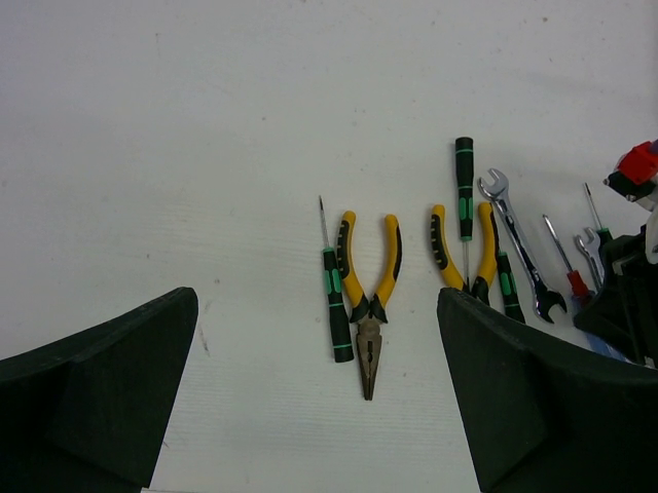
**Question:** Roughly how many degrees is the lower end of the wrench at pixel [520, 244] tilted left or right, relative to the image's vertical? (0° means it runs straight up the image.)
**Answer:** Right by 24 degrees.

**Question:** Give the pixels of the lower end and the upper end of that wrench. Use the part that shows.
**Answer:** [555, 322] and [487, 170]

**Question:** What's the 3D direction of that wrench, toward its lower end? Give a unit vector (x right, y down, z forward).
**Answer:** [0.37, 0.92, -0.11]

